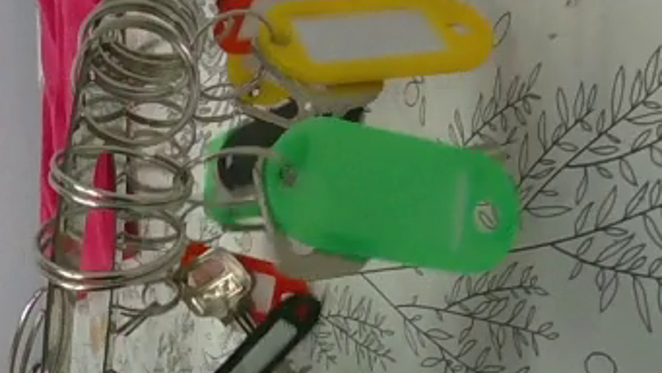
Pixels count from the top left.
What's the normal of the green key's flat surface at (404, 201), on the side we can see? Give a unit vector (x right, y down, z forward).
(0.24, -0.22, -0.95)
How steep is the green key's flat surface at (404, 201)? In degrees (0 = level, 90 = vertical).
75 degrees
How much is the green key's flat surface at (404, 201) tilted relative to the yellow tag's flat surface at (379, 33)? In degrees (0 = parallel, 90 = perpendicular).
25 degrees
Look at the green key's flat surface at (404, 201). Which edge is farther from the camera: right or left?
The right edge
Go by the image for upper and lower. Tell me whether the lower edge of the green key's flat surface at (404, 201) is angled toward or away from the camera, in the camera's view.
Toward the camera
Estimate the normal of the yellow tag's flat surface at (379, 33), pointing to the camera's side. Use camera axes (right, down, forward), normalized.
(0.24, -0.61, -0.75)
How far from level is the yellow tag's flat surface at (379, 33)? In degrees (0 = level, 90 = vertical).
80 degrees
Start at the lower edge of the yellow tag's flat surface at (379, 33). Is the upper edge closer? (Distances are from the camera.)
Nope
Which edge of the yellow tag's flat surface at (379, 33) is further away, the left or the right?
The right edge
